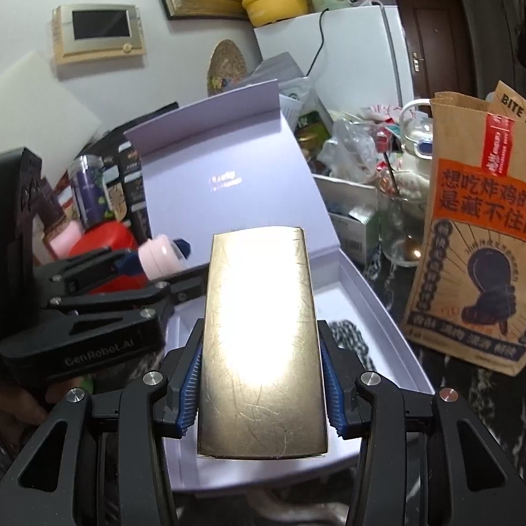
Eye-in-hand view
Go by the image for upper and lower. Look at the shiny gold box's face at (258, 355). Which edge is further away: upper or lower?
upper
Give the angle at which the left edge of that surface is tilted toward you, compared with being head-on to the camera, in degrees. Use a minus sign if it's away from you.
-8
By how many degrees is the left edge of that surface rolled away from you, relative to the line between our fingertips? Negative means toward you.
7
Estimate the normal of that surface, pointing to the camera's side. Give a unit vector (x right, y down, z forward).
x=-0.11, y=-0.57, z=-0.82
